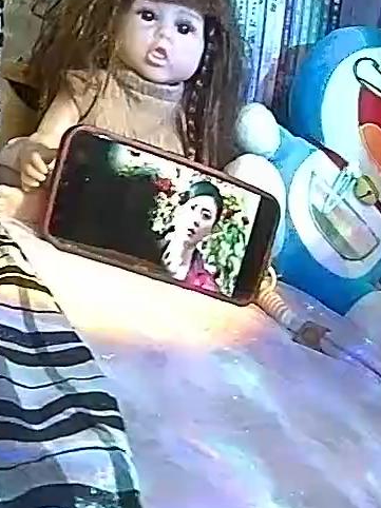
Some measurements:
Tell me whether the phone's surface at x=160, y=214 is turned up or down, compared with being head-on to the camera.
Down
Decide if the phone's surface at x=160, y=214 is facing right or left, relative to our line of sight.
Right
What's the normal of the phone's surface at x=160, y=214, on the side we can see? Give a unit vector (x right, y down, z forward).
(0.42, 0.19, -0.89)
